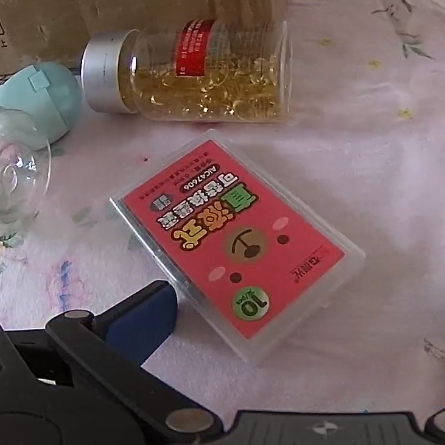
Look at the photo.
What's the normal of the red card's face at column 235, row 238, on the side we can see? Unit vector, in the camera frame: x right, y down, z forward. (-0.13, -0.55, -0.82)
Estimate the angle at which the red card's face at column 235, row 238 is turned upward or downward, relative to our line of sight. Upward by 32 degrees.
